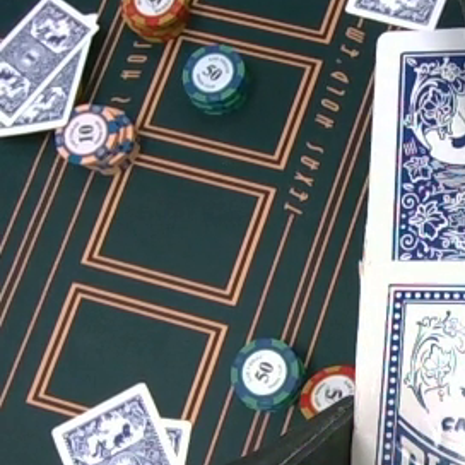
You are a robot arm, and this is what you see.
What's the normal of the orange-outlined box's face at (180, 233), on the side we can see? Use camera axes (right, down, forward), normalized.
[-0.45, -0.31, -0.84]

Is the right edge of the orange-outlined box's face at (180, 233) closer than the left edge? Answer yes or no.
Yes.

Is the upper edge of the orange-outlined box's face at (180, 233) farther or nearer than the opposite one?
Farther.

